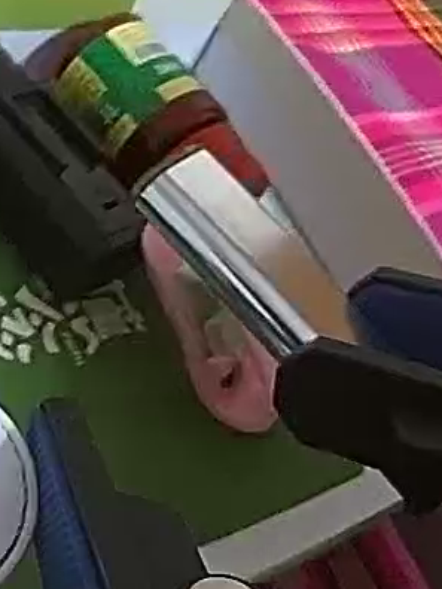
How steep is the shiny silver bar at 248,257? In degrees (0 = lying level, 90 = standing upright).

5°.

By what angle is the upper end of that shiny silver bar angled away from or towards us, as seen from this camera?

Away by 3°.

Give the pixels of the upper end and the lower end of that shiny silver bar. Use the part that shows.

164,159 and 330,356

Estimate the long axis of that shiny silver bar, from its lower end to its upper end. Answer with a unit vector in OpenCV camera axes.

[-0.65, -0.76, 0.04]

